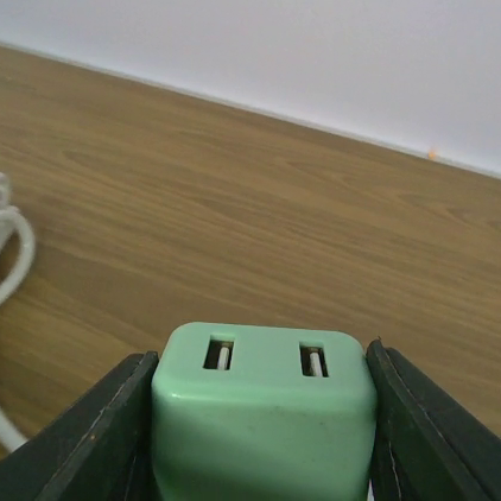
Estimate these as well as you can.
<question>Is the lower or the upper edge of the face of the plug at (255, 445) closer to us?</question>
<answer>The upper edge</answer>
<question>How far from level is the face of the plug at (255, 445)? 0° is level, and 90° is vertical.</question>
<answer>59°</answer>
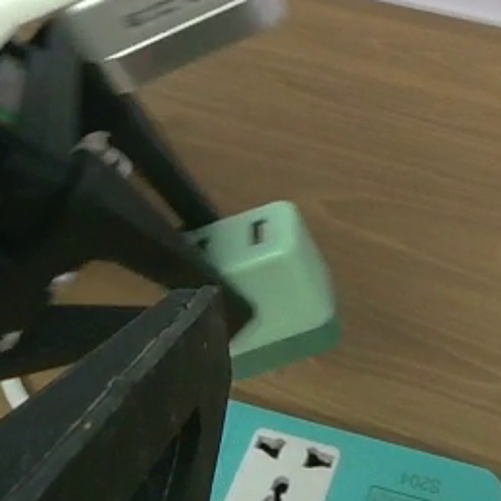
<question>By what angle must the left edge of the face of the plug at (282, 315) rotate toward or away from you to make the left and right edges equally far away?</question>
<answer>Turn it away from me by 6°</answer>
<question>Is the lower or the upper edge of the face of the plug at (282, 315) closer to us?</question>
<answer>The upper edge</answer>
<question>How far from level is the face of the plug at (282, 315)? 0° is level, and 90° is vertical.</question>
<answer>81°</answer>
